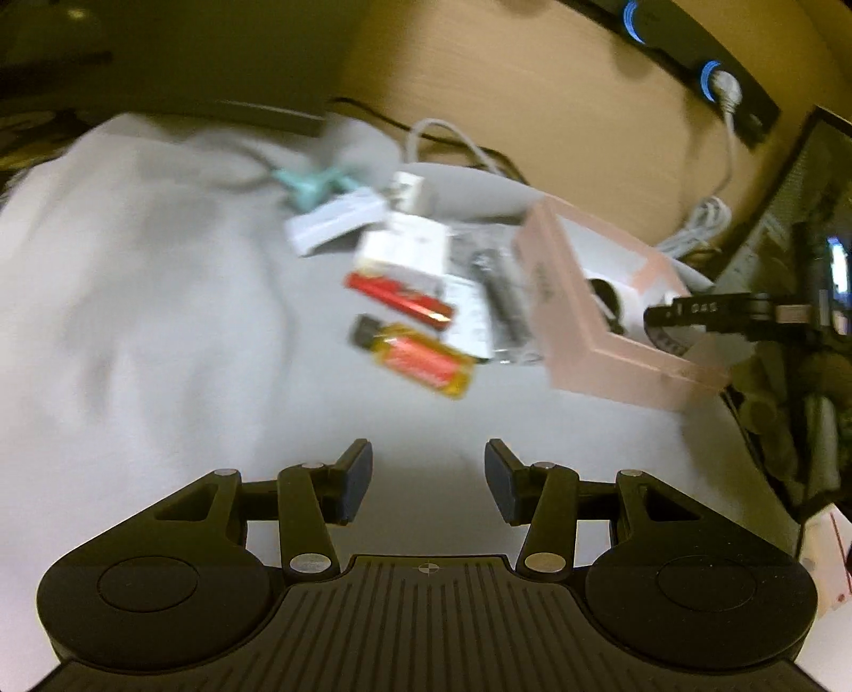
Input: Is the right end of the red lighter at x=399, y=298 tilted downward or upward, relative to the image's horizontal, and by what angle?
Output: downward by 24°
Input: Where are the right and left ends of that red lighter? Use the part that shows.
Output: x=450, y=321 and x=347, y=275
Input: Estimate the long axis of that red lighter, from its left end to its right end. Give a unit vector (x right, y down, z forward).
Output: (0.91, 0.41, 0.04)
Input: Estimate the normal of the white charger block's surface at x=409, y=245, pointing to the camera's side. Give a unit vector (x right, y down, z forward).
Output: (0.31, -0.54, -0.78)
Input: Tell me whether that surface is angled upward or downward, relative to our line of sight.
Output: upward
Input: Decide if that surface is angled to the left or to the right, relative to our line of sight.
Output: to the right
